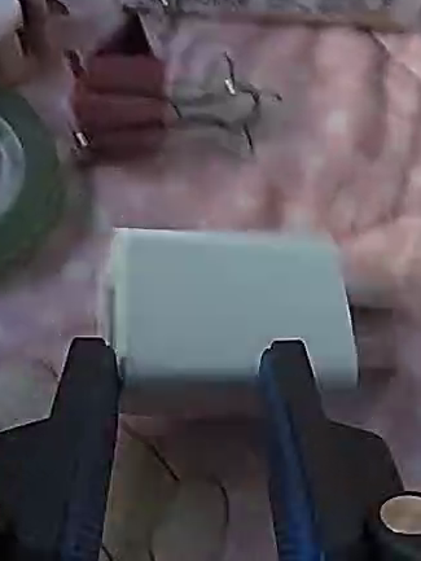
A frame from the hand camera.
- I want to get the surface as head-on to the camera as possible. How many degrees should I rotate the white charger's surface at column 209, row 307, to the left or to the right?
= turn it 9 degrees left
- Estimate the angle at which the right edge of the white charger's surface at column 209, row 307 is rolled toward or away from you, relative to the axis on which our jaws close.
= 6 degrees away
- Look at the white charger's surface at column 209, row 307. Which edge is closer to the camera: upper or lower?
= lower
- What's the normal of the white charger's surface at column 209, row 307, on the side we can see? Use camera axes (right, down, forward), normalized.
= (0.14, -0.58, -0.81)
